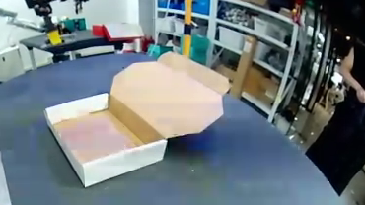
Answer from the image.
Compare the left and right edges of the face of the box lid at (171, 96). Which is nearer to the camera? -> right
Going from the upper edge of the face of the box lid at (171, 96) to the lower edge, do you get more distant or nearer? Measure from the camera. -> nearer
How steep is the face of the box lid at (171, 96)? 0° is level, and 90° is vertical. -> 28 deg
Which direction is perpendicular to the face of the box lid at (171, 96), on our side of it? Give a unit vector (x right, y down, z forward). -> [-0.14, -0.71, -0.69]
